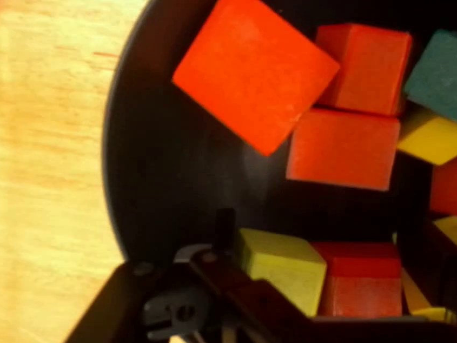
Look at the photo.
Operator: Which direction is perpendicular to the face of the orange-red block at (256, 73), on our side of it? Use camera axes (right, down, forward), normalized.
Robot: [-0.13, 0.19, -0.97]
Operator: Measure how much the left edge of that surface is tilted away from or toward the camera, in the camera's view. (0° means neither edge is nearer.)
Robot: 3° away from the camera.
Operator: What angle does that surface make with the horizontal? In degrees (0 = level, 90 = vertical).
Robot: 3°.
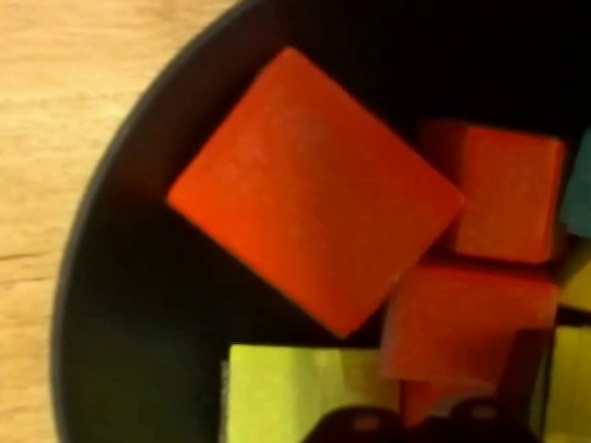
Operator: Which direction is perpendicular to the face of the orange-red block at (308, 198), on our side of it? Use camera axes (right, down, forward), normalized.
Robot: [-0.14, 0.14, -0.98]
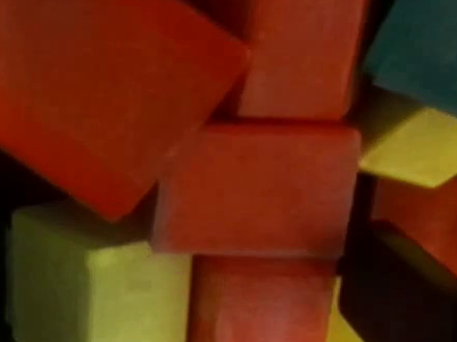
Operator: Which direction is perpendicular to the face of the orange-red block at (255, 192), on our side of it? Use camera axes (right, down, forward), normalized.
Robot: [0.29, 0.29, -0.91]
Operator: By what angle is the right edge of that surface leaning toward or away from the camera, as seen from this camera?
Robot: 20° away from the camera.
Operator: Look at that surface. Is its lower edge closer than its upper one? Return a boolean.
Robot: False
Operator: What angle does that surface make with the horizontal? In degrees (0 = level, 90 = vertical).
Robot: 3°.
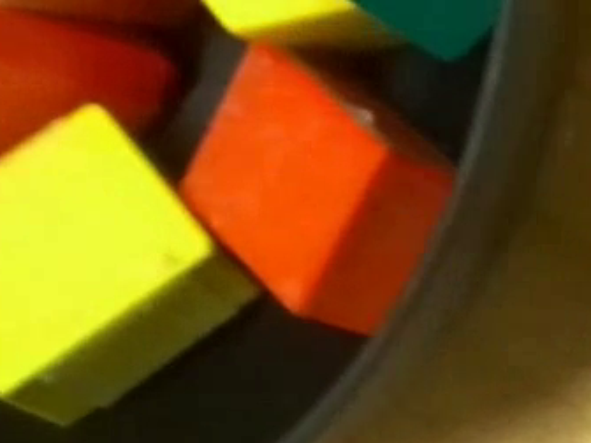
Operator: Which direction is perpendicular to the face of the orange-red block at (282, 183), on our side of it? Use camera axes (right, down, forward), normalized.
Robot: [-0.61, -0.12, -0.78]
